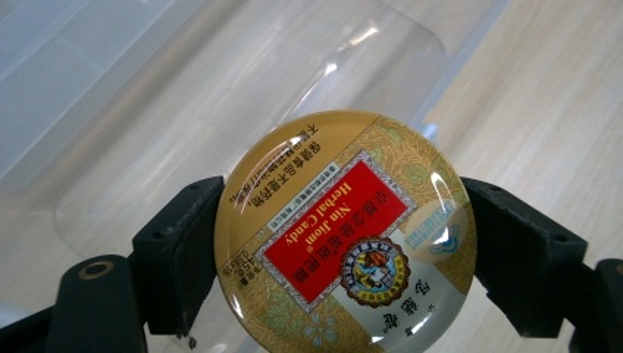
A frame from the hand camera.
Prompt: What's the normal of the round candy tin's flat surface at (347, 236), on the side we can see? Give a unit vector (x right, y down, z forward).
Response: [-0.01, -0.13, -0.99]

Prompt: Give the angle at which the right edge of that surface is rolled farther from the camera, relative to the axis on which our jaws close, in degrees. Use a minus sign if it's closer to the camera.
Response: -1

